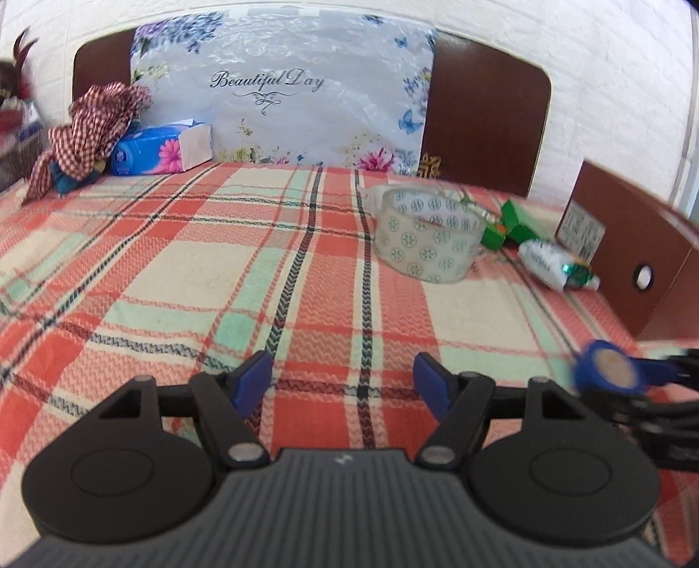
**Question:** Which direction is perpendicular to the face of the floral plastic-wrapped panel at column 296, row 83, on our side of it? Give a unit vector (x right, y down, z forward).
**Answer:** x=0.02, y=0.54, z=-0.84

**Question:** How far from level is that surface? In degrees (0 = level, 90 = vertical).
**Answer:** 87°

